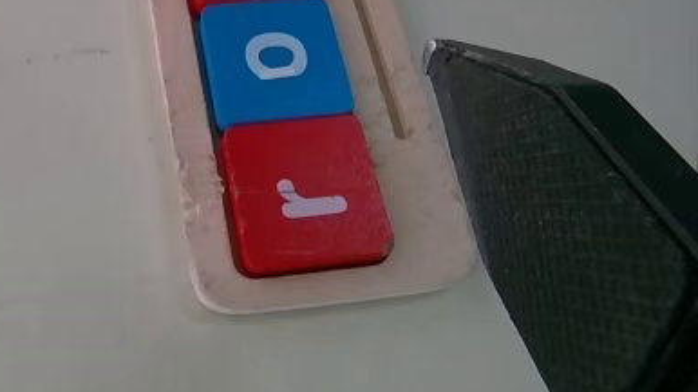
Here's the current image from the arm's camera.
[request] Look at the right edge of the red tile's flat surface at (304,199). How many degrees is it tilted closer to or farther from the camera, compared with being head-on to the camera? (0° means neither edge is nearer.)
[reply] 15 deg farther
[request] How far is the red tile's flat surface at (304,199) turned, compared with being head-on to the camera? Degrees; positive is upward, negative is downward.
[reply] 13
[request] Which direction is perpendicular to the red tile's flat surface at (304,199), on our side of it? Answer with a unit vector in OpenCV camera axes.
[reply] x=0.30, y=-0.23, z=-0.93
